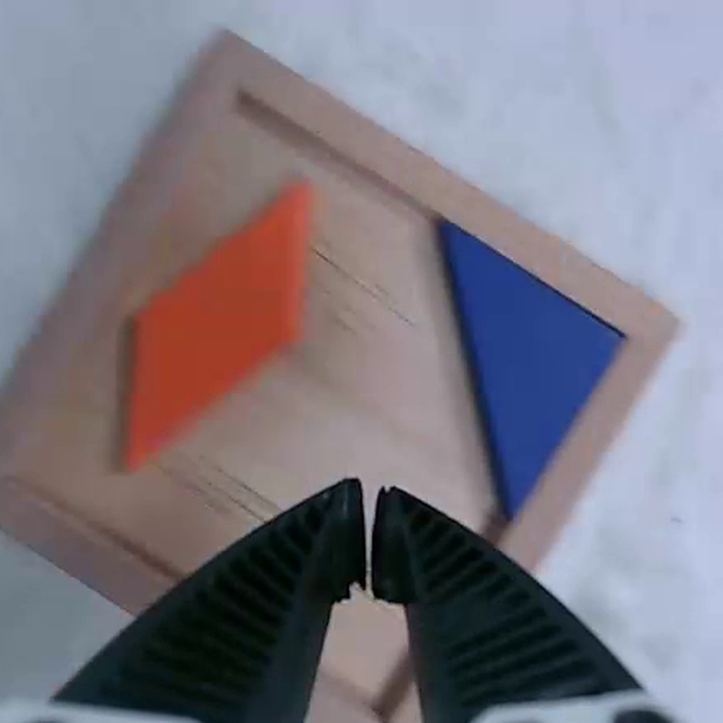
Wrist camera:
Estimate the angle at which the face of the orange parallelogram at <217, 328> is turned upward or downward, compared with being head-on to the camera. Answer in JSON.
{"direction": "up", "degrees": 6}
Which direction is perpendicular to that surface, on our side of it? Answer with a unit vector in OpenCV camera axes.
(-0.01, -0.06, -1.00)
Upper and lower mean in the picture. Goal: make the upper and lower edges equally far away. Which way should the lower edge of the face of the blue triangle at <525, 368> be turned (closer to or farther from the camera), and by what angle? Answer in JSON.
{"turn": "none", "degrees": 0}
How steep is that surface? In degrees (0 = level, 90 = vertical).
7 degrees.
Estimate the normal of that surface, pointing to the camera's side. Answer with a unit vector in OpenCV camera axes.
(-0.13, 0.00, -0.99)
